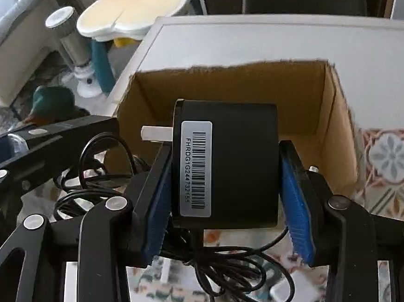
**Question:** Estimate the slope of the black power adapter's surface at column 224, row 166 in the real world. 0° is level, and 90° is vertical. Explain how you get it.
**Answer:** Normal (right, down, forward): x=-0.08, y=-0.04, z=-1.00
Up: x=-0.22, y=-0.49, z=-0.84
Result: 29 degrees.

